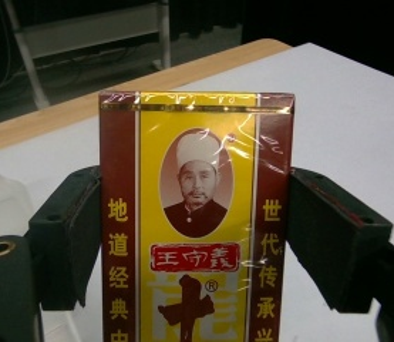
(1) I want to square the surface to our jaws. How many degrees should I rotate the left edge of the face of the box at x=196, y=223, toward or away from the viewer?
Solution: turn it away from the viewer by 2 degrees
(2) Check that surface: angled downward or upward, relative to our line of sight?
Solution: down
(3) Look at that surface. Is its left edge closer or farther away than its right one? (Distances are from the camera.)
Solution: closer
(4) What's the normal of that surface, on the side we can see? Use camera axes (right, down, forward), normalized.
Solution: x=0.14, y=0.19, z=-0.97
